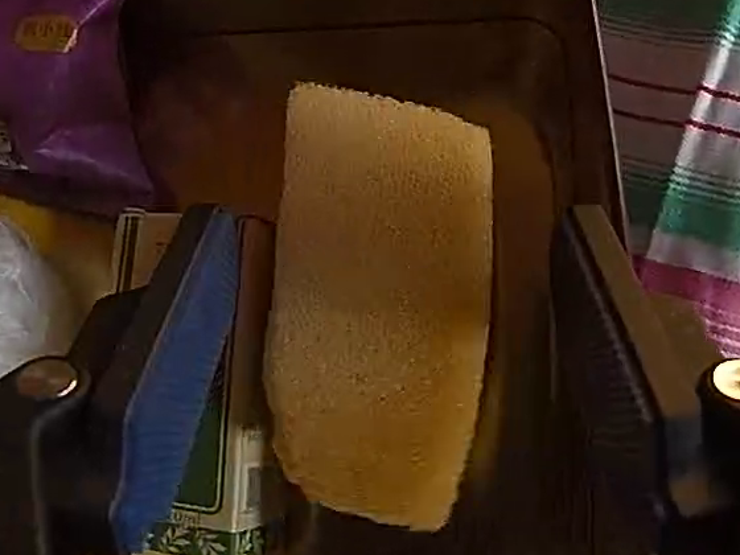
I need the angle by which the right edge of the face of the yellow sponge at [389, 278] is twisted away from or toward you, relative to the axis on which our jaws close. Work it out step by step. Normal (right, down, forward): [-0.12, -0.07, -0.99]
Line between the fingertips: [1.00, 0.01, -0.02]
Result: 6 deg toward
